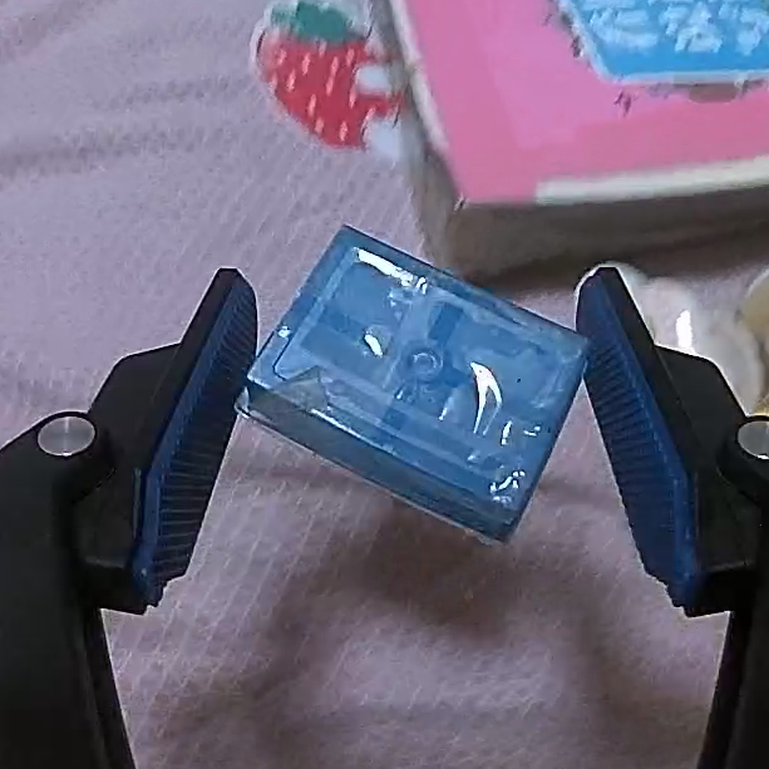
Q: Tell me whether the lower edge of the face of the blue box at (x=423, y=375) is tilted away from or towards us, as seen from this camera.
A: towards
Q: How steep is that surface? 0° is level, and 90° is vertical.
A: 8°
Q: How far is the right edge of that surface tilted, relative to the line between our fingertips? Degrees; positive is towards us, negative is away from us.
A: -3
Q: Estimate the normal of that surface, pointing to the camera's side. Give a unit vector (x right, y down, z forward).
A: [0.04, -0.24, -0.97]
